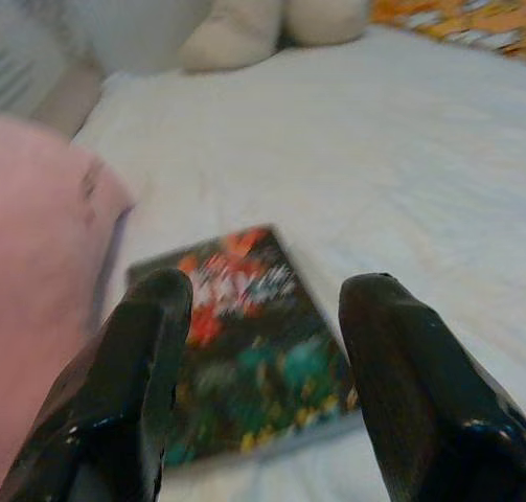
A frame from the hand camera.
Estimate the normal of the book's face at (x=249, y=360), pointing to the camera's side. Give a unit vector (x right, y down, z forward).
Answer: x=-0.14, y=-0.77, z=-0.63
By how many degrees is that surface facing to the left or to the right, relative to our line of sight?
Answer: 11 degrees to the left
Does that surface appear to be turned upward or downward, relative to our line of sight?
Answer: Upward
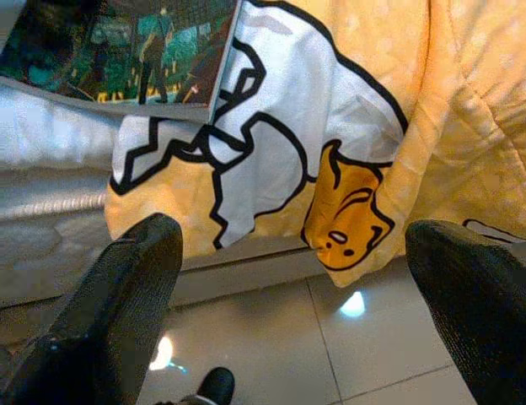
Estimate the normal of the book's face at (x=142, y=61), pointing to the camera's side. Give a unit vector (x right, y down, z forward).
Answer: x=-0.09, y=-0.12, z=-0.99
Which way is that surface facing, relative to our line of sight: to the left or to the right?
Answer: To the left
